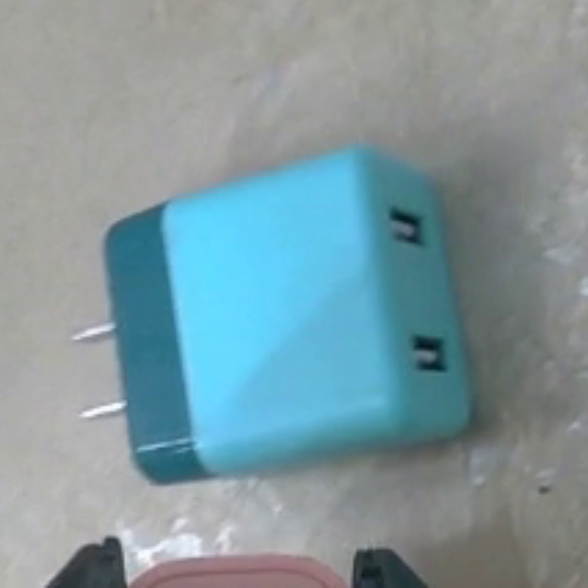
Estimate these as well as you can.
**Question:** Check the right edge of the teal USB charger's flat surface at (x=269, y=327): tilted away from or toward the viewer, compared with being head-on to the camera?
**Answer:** toward the viewer

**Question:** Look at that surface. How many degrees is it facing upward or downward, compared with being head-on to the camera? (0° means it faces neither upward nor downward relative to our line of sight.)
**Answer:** upward by 5 deg

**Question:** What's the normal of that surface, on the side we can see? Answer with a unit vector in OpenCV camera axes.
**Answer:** (-0.45, -0.10, -0.89)

